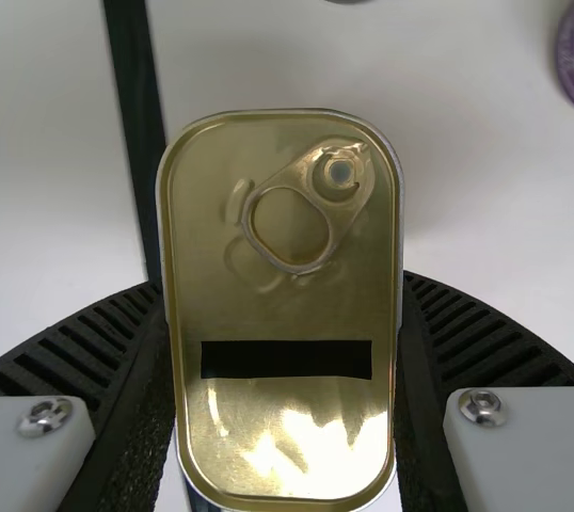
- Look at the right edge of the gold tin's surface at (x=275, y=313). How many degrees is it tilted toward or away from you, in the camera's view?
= 8 degrees toward.
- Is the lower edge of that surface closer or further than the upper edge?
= Further.
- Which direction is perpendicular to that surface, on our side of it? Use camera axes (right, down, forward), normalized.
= (-0.11, 0.11, -0.99)
